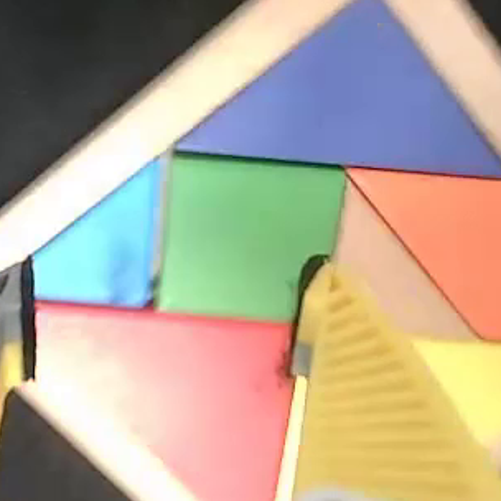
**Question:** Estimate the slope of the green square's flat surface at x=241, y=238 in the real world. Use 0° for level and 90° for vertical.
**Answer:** 4°

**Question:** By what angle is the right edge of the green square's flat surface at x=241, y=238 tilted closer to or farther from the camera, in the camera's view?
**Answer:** farther from the camera by 8°

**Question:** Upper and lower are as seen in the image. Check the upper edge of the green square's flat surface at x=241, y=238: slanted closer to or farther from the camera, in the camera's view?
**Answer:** closer to the camera

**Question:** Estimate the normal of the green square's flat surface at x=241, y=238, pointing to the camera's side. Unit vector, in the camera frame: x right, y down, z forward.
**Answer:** (0.14, 0.39, -0.91)

